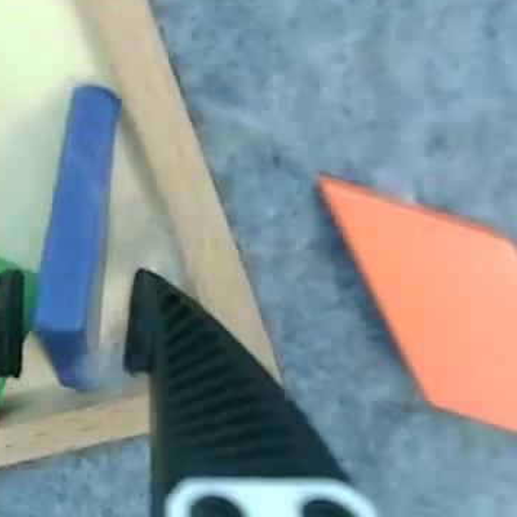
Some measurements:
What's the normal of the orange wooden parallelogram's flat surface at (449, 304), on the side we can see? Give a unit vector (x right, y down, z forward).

x=0.07, y=0.38, z=-0.92

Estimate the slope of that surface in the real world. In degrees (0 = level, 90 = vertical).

1 deg

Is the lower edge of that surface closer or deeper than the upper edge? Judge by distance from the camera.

Deeper

